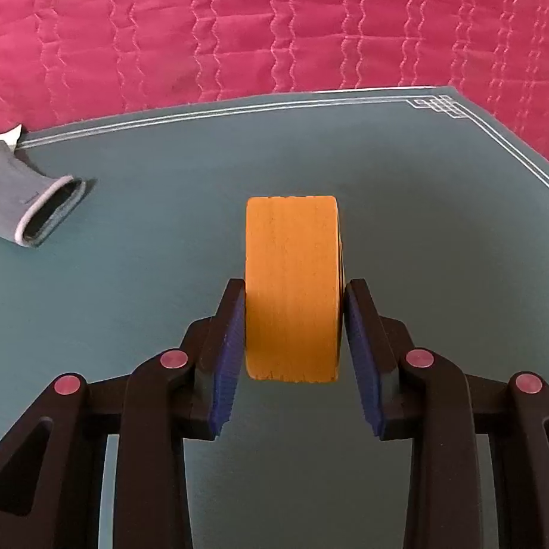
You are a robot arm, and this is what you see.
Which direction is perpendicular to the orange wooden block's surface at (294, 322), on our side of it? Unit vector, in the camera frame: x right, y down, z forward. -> x=-0.16, y=0.09, z=-0.98
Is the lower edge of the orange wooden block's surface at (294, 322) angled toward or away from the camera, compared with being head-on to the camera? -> away
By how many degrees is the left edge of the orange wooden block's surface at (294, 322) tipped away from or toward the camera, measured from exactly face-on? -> away by 6 degrees
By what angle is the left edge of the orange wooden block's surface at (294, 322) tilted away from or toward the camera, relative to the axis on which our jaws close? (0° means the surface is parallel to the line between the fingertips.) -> away by 6 degrees
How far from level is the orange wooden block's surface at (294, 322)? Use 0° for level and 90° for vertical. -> 45 degrees
